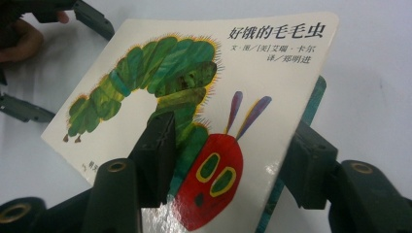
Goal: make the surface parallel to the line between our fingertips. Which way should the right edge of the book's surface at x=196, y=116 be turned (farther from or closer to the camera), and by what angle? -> Turn it farther from the camera by 26°.
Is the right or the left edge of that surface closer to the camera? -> Right.
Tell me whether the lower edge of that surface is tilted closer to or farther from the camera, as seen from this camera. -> Closer.
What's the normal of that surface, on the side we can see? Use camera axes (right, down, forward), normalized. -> x=-0.43, y=-0.40, z=-0.81
